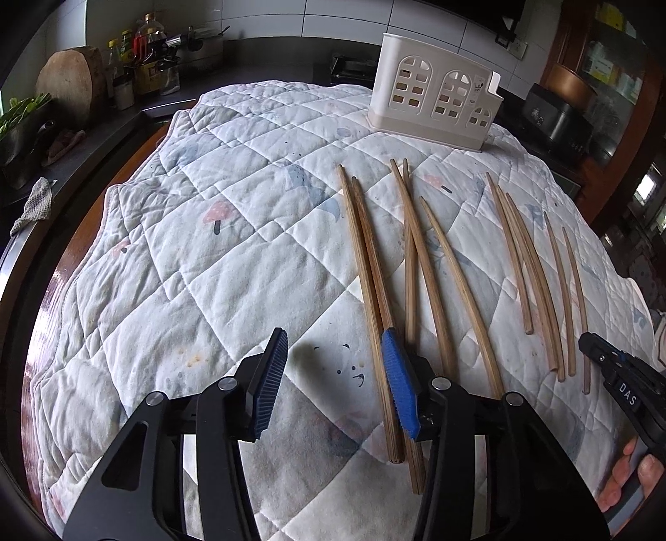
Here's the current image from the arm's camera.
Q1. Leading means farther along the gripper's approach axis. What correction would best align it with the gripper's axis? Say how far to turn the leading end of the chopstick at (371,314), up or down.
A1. turn it down by 40 degrees

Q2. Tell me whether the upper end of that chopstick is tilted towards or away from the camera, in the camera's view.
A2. away from the camera

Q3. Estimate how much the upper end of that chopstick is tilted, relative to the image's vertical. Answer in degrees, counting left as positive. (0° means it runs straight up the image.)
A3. 10

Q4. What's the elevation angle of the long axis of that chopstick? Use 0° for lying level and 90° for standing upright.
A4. 1 degree

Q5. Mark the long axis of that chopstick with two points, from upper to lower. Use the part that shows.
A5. (341,164) and (394,463)

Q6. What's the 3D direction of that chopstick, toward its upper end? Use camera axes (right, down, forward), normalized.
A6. (-0.09, -0.82, 0.57)

